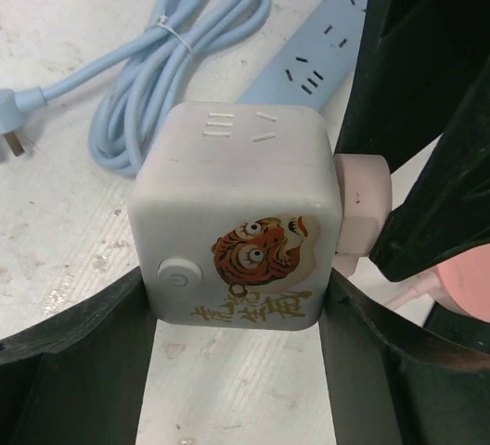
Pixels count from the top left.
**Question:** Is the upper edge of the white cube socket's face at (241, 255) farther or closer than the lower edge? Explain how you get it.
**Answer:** Normal (right, down, forward): [-0.03, 0.59, -0.80]
Result: closer

